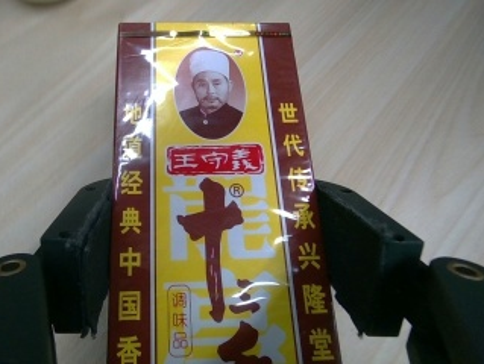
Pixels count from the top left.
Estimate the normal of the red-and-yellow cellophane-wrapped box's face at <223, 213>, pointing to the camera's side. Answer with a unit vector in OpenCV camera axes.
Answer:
(0.20, -0.31, -0.93)
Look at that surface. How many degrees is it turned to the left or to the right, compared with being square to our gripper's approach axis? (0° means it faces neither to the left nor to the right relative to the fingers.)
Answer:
To the right by 3 degrees
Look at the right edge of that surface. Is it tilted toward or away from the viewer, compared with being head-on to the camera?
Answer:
Away from the viewer
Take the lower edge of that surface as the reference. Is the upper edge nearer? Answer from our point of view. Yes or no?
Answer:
No
